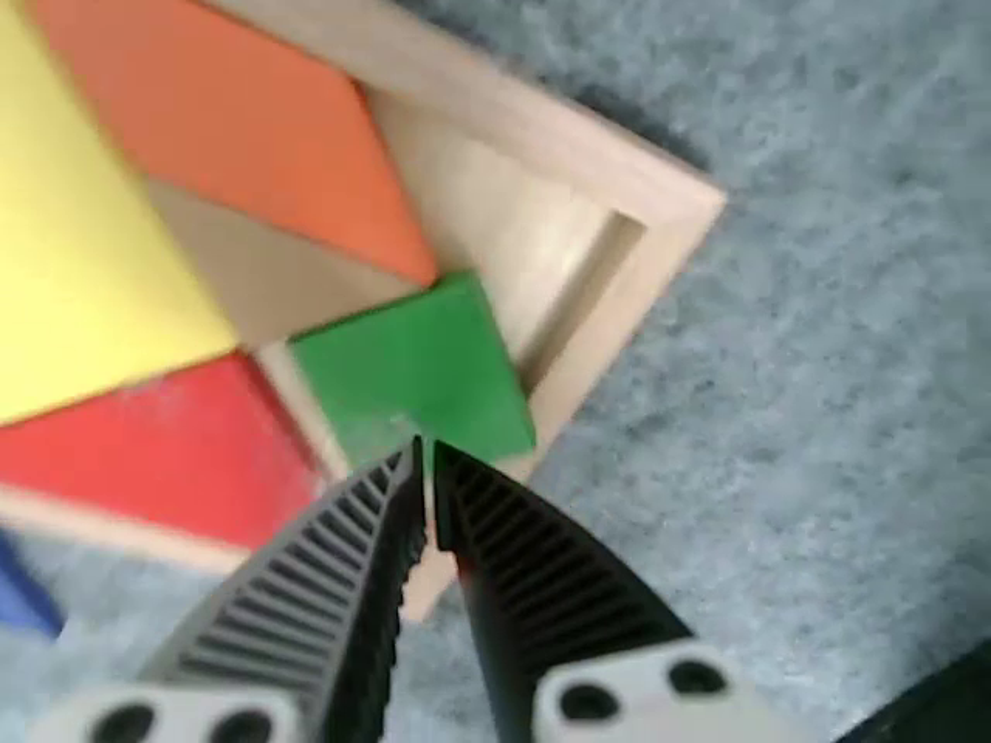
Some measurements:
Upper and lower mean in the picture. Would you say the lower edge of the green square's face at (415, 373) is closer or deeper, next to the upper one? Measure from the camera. Deeper
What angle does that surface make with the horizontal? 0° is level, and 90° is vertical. 4 deg
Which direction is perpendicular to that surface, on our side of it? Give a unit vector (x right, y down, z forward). [0.07, 0.62, -0.78]
